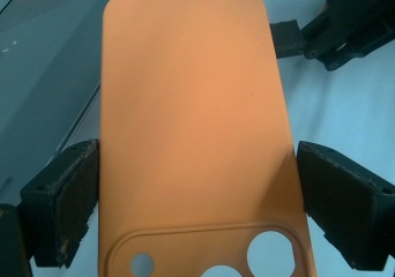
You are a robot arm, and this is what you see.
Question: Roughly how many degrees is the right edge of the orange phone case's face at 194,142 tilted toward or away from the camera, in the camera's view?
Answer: Away from the camera by 3°.

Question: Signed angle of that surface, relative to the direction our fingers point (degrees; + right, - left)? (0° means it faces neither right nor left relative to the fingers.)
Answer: -2

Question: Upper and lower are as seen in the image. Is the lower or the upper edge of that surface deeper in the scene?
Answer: The upper edge.

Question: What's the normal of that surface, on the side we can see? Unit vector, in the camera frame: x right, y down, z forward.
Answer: [0.06, -0.28, -0.96]

